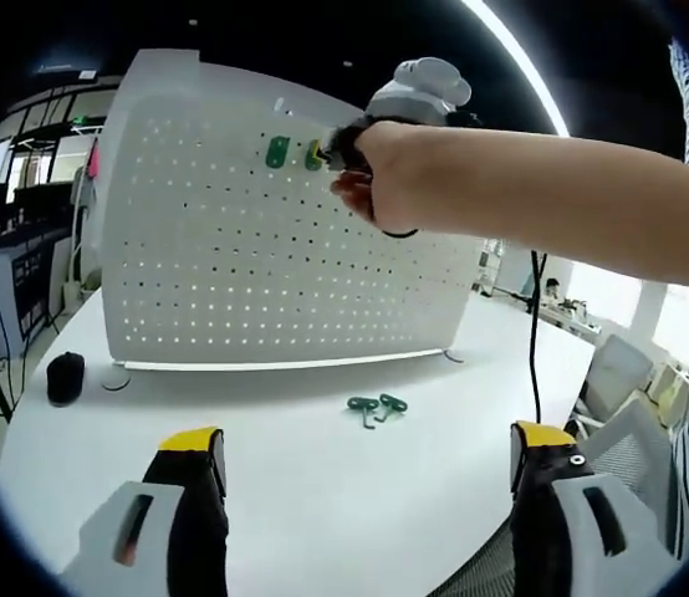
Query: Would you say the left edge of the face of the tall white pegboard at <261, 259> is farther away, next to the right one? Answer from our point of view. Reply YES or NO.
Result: NO
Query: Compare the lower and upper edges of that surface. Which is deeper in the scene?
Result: lower
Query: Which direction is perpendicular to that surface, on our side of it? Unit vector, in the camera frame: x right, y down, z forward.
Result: (0.47, 0.33, -0.82)
